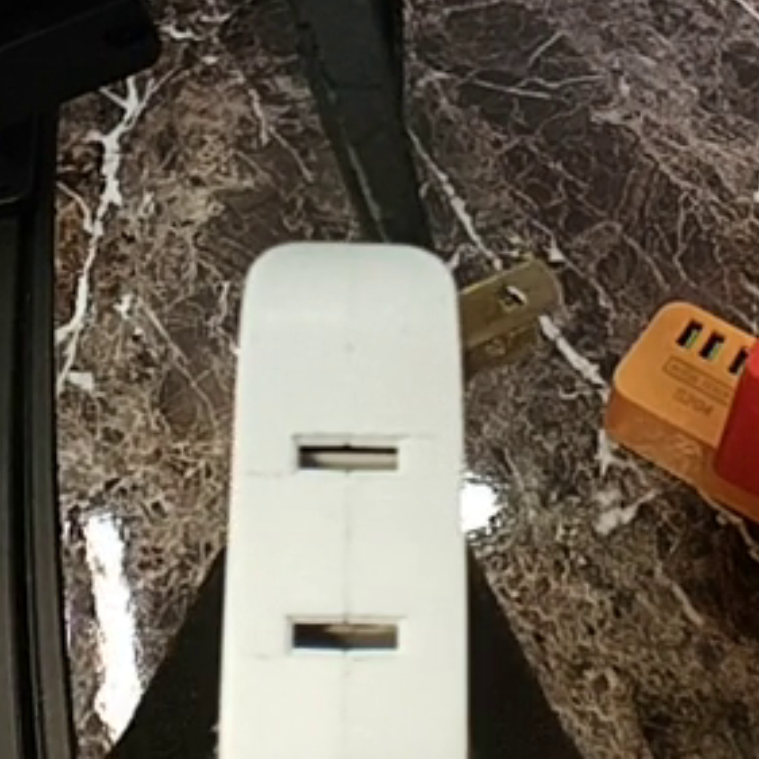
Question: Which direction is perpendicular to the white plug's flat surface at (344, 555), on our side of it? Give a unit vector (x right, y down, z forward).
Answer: (0.02, -0.27, -0.96)

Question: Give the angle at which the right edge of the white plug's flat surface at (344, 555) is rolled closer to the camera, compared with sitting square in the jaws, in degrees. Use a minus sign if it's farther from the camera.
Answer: 0

